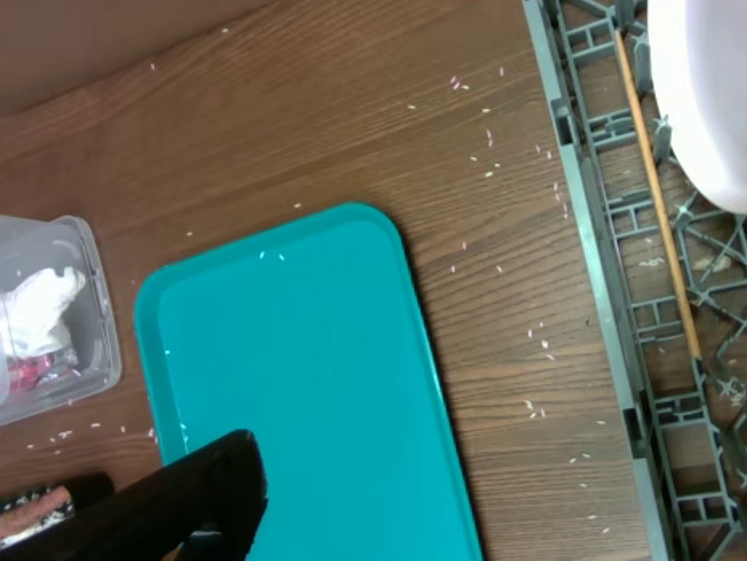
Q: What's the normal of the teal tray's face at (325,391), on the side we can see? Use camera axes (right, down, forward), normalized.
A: (-0.50, 0.01, -0.87)
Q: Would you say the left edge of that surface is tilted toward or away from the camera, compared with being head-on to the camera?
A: Away
